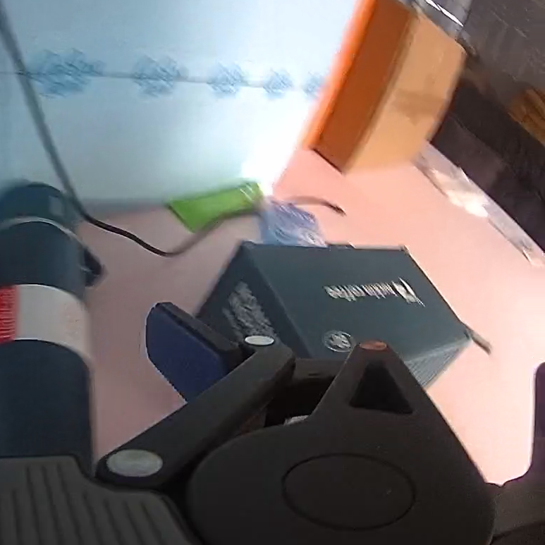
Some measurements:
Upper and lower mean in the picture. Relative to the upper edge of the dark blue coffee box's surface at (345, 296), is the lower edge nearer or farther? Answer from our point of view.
nearer

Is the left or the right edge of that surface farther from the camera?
the right edge

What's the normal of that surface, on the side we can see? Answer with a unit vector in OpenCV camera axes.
(0.50, -0.71, -0.50)

